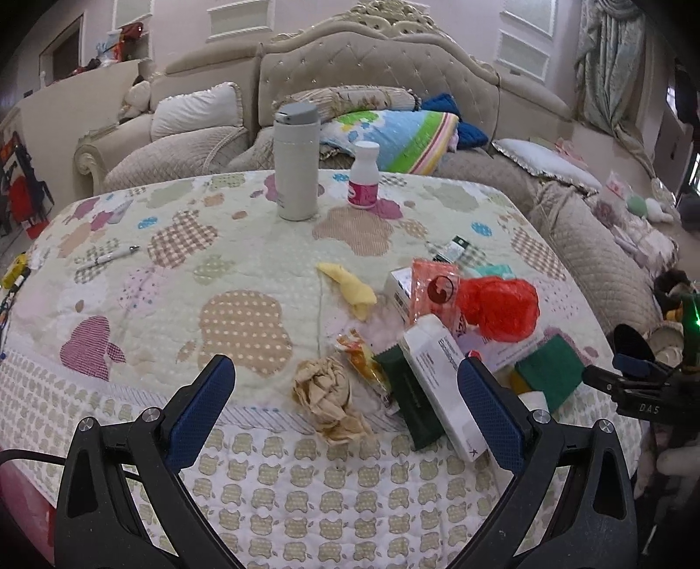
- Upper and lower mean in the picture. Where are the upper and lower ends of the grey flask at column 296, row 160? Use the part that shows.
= column 297, row 101 and column 297, row 221
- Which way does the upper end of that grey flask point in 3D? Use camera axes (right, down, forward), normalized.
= [0.10, -0.67, -0.74]
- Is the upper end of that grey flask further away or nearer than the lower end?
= Nearer
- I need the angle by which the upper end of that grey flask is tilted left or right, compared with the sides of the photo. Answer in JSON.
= {"direction": "none", "degrees": 0}
